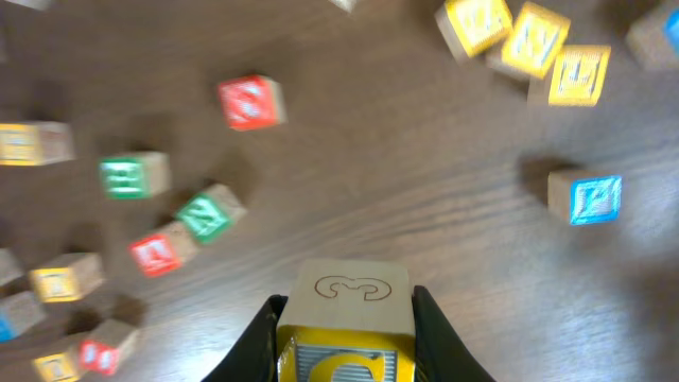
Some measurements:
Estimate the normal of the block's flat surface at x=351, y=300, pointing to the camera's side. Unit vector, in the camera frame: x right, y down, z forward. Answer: (0.01, -0.93, -0.38)
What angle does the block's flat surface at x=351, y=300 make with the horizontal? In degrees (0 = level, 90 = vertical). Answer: 83°
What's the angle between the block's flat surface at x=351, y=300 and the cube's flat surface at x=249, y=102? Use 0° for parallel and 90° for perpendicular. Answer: 83°
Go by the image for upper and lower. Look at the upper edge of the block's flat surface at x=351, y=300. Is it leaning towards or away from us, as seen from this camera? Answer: away
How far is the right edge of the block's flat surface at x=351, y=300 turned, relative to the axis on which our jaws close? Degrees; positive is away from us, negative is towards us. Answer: 0
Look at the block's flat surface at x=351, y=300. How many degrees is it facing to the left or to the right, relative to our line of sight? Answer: 3° right
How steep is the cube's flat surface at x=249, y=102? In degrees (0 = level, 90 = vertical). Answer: 1°
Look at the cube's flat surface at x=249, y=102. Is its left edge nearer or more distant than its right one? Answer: more distant
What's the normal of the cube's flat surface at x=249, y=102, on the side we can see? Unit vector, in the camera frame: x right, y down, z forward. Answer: (-0.09, 0.25, -0.96)
